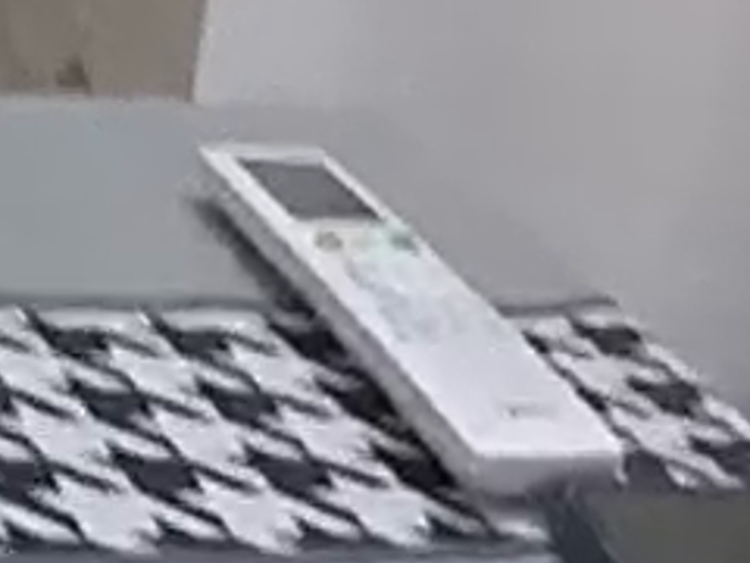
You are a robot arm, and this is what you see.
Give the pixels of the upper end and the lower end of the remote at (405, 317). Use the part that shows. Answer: (218, 130) and (583, 512)
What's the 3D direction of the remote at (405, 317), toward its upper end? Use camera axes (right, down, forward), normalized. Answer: [-0.46, -0.43, 0.78]
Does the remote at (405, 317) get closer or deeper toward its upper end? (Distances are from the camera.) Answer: deeper
